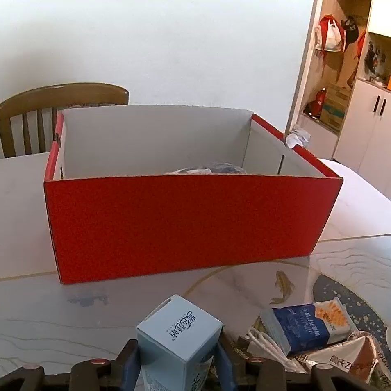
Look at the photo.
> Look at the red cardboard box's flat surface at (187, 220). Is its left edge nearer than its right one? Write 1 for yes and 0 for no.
1
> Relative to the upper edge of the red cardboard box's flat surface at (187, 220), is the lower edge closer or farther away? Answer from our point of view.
Farther away.
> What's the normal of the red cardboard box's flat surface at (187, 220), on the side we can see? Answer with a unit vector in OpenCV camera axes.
[0.31, 0.54, -0.78]
